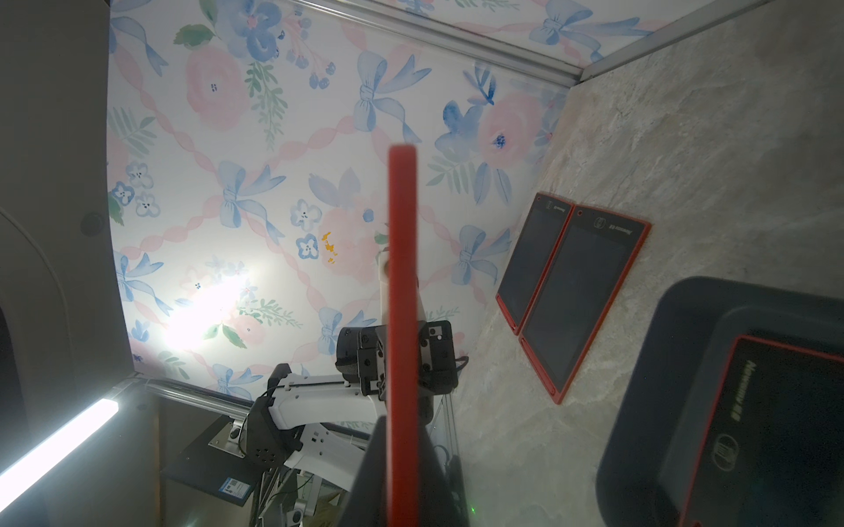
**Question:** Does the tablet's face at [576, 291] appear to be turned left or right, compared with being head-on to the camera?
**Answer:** left

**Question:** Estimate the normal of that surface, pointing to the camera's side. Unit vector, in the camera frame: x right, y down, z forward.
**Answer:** [-0.96, -0.26, -0.12]

